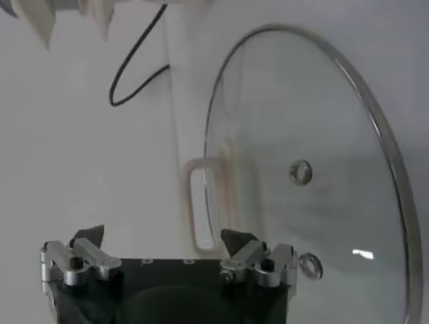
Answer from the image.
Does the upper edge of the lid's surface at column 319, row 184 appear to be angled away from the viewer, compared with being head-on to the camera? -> no
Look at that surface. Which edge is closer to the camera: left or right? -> right
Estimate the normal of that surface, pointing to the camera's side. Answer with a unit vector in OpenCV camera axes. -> x=-0.92, y=0.11, z=-0.37
